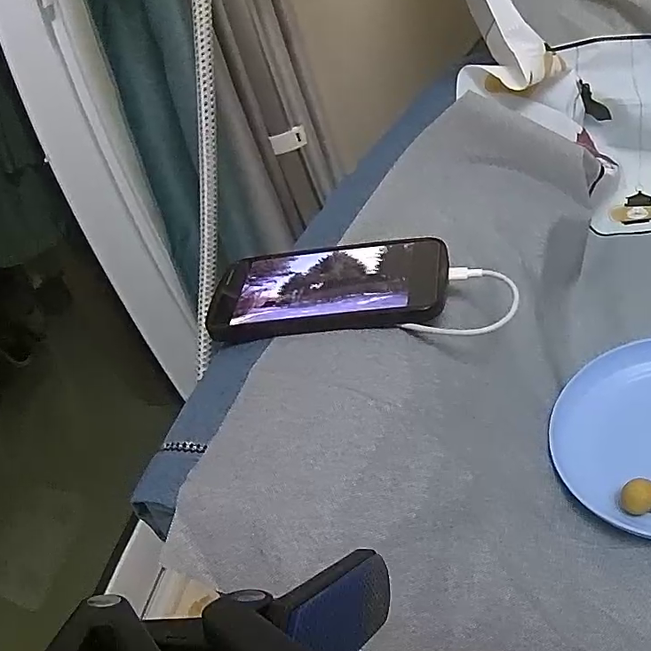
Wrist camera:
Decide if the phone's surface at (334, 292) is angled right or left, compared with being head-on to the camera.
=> Left
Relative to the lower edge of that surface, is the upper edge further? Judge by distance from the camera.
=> Yes
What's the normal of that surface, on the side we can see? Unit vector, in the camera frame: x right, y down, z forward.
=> (-0.23, -0.73, -0.64)
